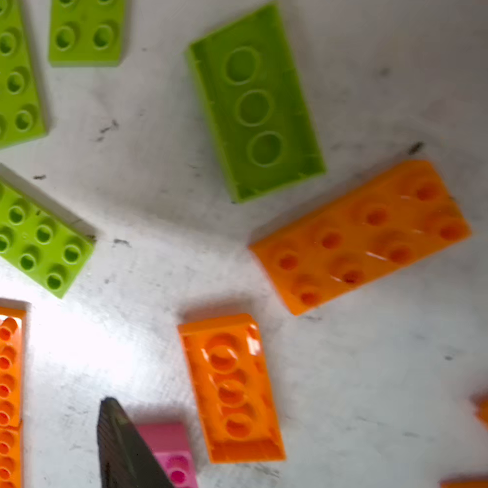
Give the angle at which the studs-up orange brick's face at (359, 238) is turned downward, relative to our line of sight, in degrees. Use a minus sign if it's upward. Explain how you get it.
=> Normal (right, down, forward): [0.28, 0.11, -0.95]
Result: 6
